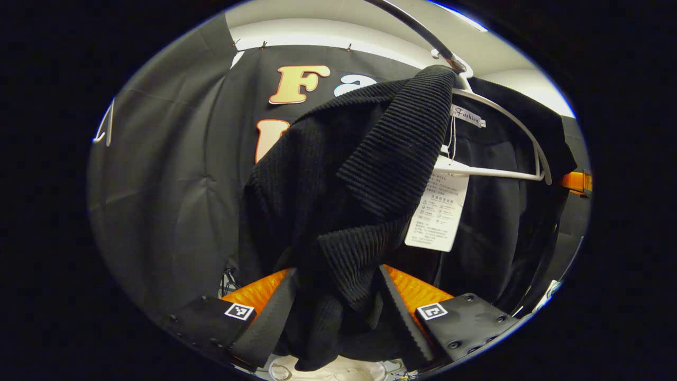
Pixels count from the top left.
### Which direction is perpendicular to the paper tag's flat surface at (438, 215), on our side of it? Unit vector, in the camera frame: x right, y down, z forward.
[-0.09, -0.05, -0.99]

